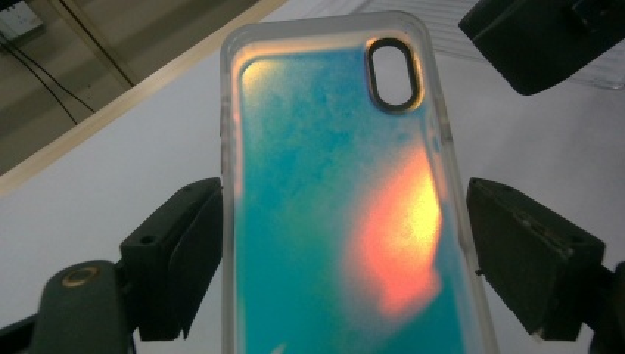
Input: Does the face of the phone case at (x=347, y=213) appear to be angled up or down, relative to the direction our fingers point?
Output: Up
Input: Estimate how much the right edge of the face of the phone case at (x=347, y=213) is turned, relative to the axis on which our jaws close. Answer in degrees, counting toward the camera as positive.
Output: 1
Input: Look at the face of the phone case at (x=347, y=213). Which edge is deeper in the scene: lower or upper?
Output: Upper
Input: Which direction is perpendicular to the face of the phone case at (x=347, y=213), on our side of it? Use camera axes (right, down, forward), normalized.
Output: x=-0.01, y=-0.28, z=-0.96
